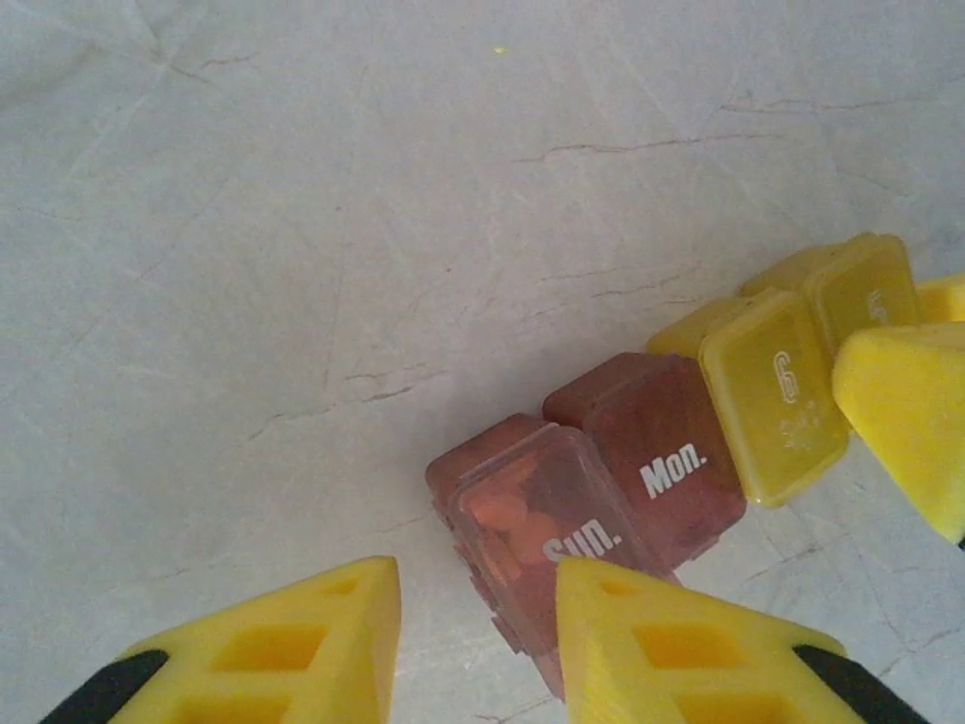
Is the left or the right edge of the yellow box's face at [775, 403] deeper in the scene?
right

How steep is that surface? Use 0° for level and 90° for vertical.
3 deg

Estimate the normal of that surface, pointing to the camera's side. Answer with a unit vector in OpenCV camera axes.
(0.34, 0.04, -0.94)

